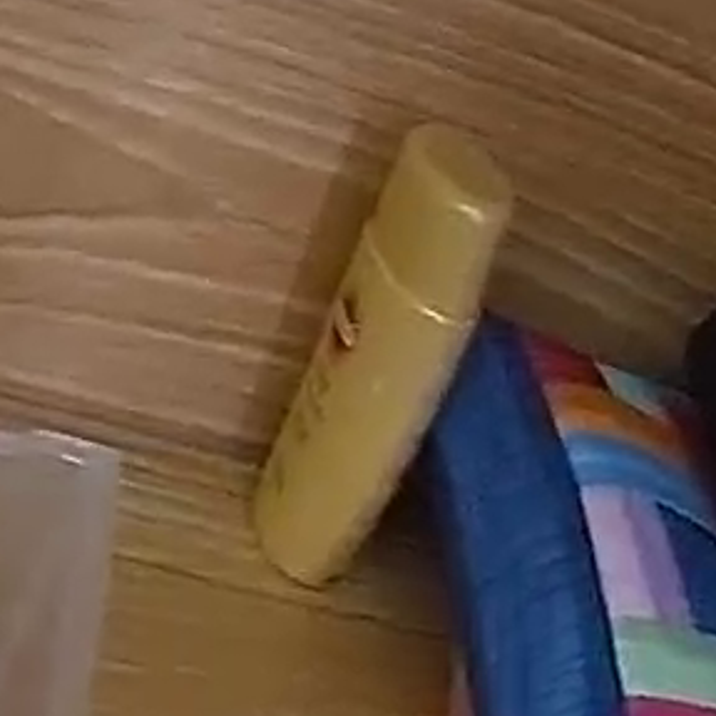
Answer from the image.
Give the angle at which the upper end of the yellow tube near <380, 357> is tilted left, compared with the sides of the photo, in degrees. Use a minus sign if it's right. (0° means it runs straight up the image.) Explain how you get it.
Ends: upper <463, 132>; lower <286, 577>
Result: -22
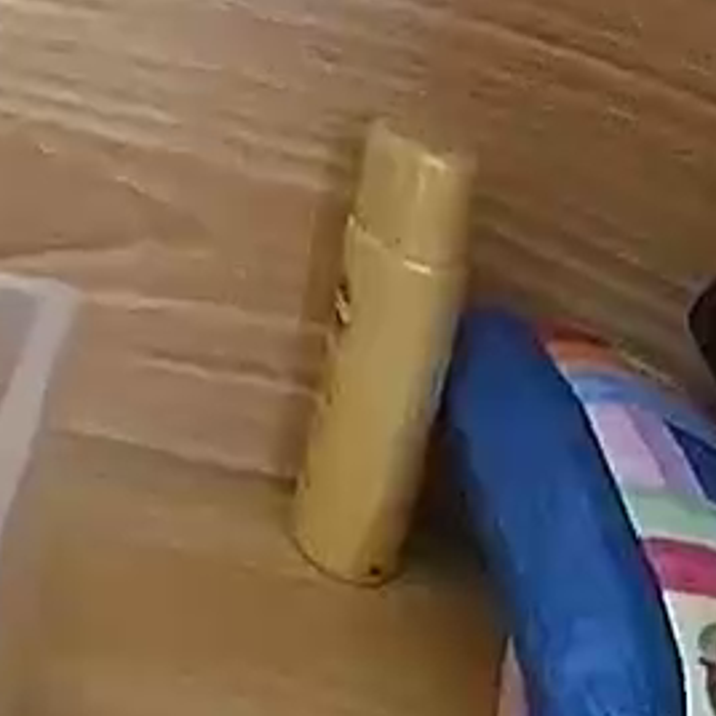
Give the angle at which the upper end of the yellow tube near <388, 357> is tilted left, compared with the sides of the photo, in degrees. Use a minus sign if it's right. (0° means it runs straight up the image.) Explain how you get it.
Ends: upper <424, 133>; lower <340, 581>
Result: -11
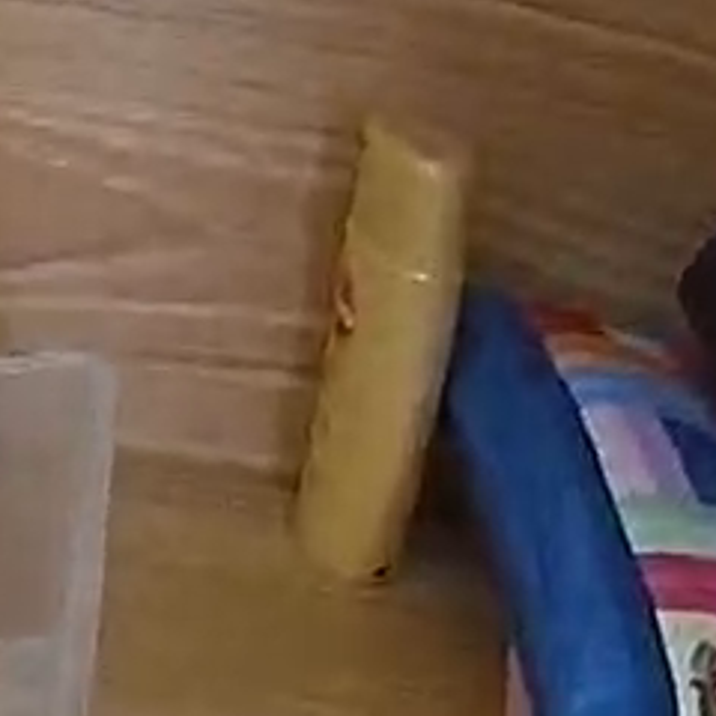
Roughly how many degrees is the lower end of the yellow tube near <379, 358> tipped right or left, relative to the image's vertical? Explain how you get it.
Ends: lower <333, 584>; upper <414, 132>
Result: left by 10°
